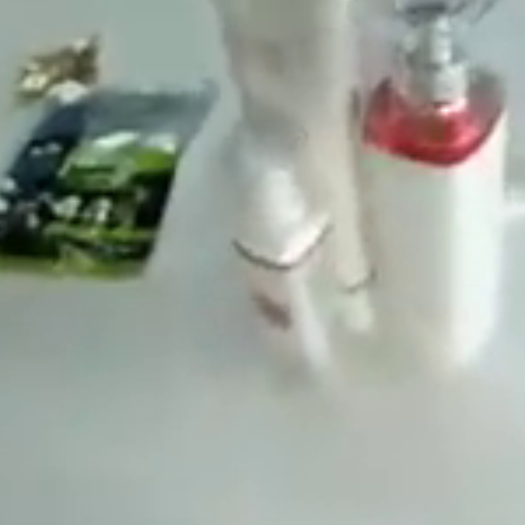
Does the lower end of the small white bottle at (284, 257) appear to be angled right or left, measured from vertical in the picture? right
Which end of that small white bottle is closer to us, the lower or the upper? upper
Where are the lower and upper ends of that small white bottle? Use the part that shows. (309, 379) and (259, 134)
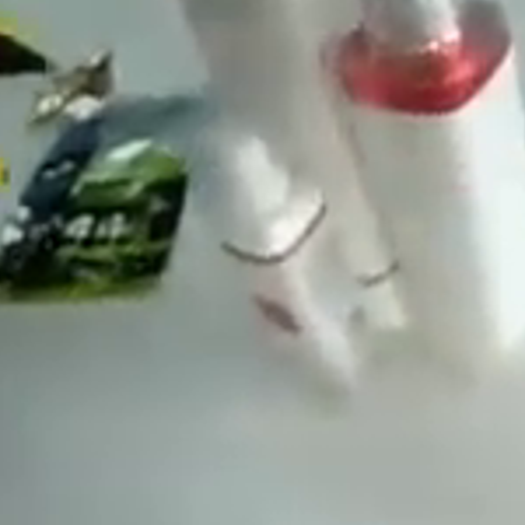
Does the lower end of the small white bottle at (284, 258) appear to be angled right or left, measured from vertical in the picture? right
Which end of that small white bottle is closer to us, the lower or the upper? upper
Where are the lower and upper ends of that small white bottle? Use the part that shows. (347, 388) and (224, 126)
